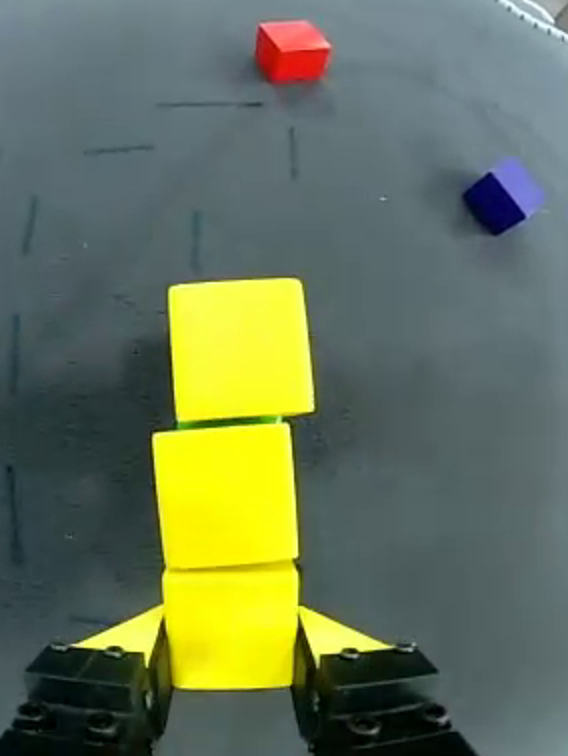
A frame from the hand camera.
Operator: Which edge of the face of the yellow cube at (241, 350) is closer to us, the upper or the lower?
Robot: Lower
